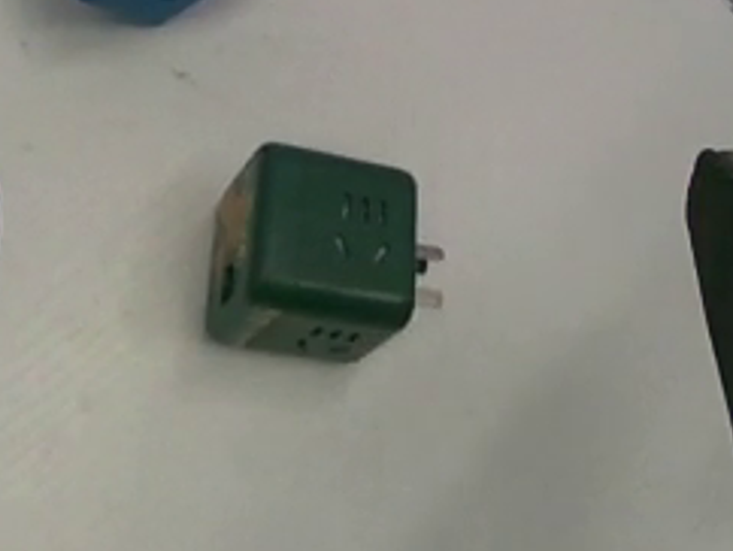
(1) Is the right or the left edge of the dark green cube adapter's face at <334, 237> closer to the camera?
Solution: left
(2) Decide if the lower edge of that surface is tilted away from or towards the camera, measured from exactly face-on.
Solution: towards
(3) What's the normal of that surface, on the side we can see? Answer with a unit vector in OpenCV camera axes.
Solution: x=0.37, y=-0.30, z=-0.88
